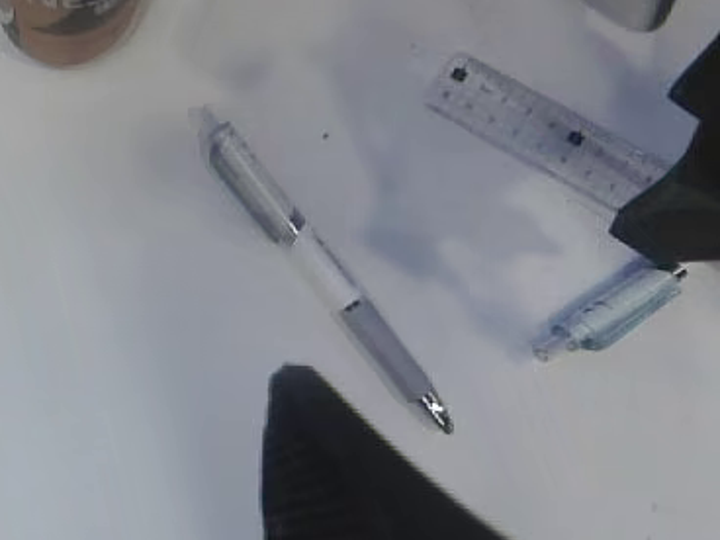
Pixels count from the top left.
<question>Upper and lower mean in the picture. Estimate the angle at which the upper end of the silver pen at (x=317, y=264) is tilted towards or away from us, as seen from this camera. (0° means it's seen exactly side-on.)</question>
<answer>2 degrees away</answer>
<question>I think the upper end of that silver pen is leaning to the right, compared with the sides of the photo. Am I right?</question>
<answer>no</answer>
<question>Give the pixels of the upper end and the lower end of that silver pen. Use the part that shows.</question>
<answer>(x=194, y=112) and (x=452, y=431)</answer>
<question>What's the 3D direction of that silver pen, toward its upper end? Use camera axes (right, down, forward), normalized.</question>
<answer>[-0.62, -0.79, 0.01]</answer>
